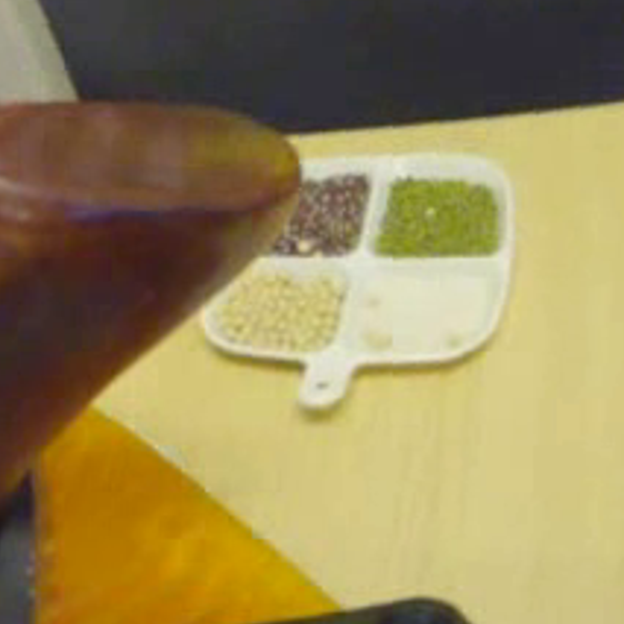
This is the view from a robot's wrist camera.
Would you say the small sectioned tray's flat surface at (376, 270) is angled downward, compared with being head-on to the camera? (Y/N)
N
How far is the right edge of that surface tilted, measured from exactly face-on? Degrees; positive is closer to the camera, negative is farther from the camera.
8
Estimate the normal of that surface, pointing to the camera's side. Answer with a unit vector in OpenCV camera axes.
[-0.14, -0.62, -0.77]
